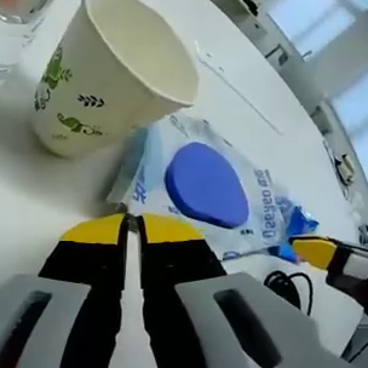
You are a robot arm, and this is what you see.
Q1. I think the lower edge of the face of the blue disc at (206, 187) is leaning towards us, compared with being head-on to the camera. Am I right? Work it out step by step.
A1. Normal (right, down, forward): x=0.74, y=-0.31, z=-0.60
Result: yep

